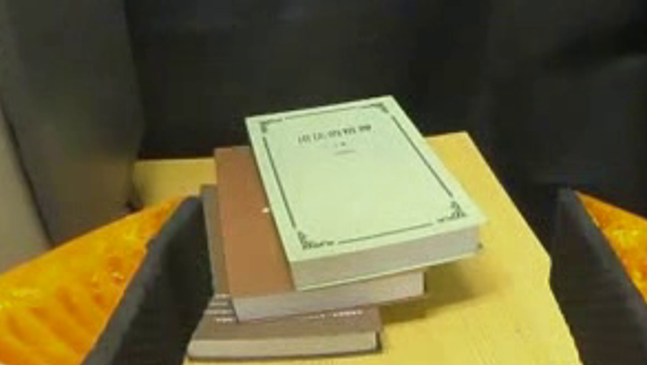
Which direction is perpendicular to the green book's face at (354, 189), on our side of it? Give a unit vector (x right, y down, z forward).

(-0.11, -0.82, -0.56)

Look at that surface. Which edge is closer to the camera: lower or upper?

the lower edge

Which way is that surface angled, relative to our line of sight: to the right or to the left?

to the left

